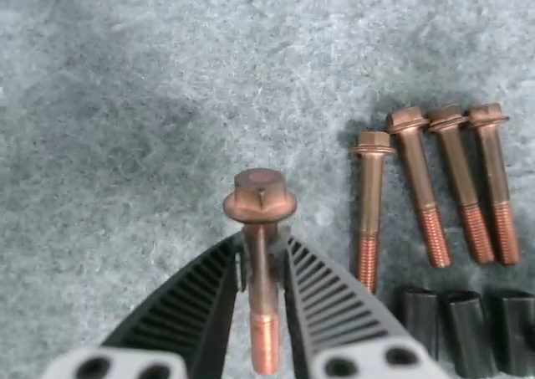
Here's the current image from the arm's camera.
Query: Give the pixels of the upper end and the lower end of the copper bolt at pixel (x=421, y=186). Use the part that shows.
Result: (x=403, y=108) and (x=441, y=267)
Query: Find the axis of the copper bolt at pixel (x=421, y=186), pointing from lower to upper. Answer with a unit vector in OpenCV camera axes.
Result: (-0.23, -0.97, 0.01)
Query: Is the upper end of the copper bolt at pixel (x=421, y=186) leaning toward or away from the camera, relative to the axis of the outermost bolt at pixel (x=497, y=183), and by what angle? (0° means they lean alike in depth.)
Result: Toward the camera by 1 degree.
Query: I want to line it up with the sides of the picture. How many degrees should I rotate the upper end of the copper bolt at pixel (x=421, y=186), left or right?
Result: Turn it right by 14 degrees.
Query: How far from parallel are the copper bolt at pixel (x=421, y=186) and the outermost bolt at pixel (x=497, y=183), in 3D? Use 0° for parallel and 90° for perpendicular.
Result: 3 degrees.
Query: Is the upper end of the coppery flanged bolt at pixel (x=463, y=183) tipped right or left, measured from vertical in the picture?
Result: Left.
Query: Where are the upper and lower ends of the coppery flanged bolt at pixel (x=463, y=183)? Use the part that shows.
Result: (x=442, y=107) and (x=485, y=263)
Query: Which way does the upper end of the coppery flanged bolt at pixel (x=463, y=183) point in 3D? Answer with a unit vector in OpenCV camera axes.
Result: (-0.26, -0.96, 0.00)
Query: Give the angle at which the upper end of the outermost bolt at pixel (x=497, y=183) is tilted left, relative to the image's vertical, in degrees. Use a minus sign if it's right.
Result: 10
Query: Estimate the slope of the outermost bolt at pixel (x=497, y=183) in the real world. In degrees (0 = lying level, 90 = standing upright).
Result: 6 degrees.
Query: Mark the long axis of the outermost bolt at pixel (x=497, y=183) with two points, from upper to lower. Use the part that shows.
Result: (x=482, y=105) and (x=511, y=264)
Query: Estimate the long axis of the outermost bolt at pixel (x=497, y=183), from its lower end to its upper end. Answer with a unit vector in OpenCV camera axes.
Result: (-0.17, -0.98, 0.01)
